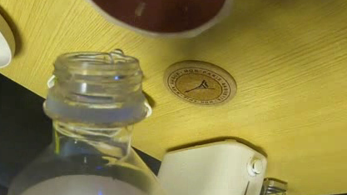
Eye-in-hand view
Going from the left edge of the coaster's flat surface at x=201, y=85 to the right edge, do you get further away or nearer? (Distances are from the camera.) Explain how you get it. Normal (right, down, forward): [-0.29, 0.83, -0.48]
Result: Nearer
